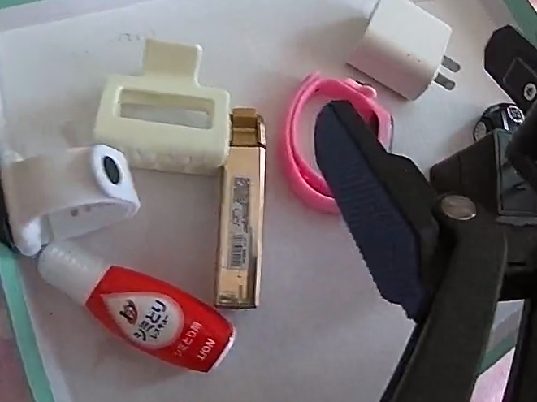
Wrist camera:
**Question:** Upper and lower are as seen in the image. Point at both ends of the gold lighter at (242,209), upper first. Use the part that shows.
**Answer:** (249,109) and (231,308)

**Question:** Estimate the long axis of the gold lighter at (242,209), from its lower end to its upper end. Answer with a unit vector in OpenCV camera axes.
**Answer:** x=0.04, y=-0.97, z=0.24

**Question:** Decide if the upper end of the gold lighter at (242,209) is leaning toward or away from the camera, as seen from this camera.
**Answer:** Away.

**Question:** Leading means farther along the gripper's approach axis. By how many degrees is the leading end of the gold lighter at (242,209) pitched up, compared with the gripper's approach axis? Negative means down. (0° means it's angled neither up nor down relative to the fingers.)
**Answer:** 36

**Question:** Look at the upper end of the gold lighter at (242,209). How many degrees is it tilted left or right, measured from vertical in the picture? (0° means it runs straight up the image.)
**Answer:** Right by 5 degrees.

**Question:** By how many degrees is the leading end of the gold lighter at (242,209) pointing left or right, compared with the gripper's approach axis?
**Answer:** Right by 11 degrees.

